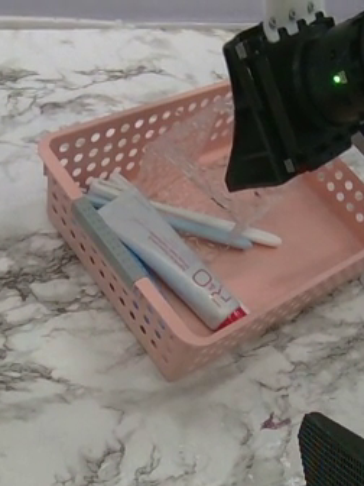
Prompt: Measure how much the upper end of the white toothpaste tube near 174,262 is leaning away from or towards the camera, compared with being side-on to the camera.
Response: away by 17 degrees

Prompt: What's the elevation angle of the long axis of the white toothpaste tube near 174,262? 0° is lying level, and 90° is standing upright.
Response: 1 degree

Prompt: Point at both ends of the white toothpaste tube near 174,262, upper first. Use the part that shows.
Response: 113,197 and 234,325

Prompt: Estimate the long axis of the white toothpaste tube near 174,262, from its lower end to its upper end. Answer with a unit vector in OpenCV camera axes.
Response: [-0.66, -0.68, 0.31]

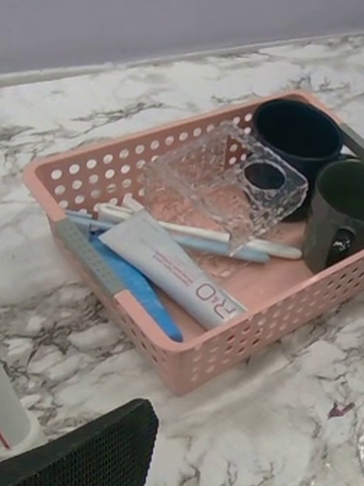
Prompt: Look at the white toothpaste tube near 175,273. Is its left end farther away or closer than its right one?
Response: farther away

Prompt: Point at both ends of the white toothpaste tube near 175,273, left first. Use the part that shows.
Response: 116,218 and 231,324

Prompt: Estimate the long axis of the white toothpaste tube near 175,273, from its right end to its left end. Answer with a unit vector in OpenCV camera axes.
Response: [-0.64, -0.58, 0.50]

